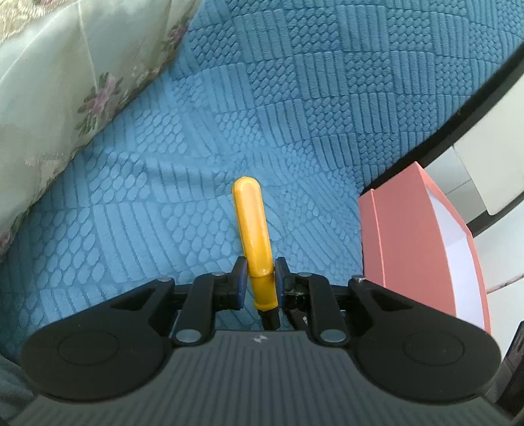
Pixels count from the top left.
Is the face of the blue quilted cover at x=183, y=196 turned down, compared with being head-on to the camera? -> No
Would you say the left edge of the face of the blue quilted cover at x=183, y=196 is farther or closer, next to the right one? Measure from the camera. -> Closer
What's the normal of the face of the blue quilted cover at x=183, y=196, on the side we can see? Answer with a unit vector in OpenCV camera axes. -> [0.53, -0.44, -0.72]
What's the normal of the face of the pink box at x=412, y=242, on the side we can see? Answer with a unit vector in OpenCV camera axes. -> [-0.83, -0.42, -0.35]
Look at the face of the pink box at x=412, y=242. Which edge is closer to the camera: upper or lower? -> Lower
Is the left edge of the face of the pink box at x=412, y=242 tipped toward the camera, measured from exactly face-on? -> No
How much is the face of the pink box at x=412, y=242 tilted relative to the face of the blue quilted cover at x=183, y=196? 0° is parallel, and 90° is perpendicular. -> 90°
